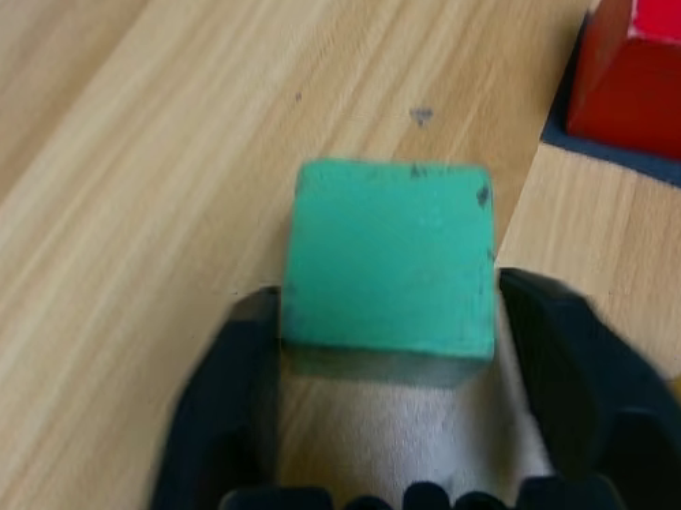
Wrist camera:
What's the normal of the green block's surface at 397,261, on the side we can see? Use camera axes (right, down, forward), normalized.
x=-0.03, y=-0.36, z=-0.93
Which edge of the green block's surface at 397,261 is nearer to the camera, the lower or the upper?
Lower.
